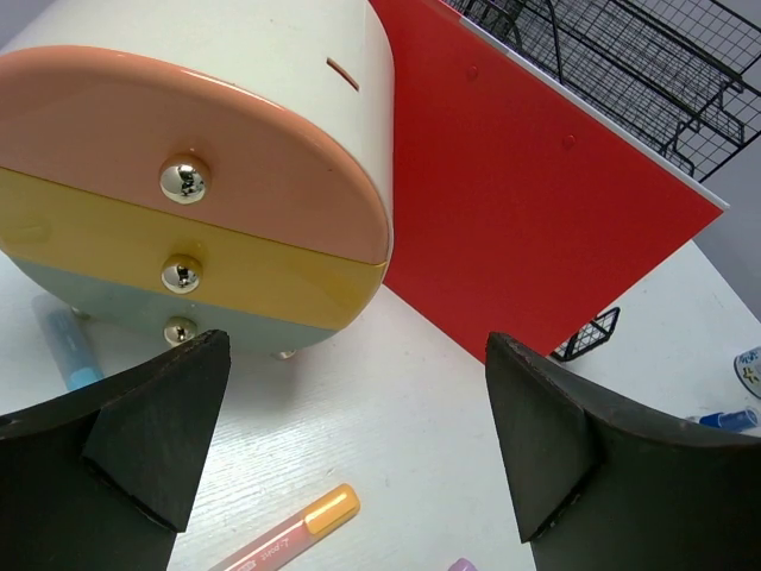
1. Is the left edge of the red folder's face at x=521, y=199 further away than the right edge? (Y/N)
Y
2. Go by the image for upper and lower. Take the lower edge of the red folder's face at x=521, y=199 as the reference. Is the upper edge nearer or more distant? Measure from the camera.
nearer
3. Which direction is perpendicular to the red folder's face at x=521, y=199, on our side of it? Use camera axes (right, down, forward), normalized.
(-0.41, 0.52, -0.75)
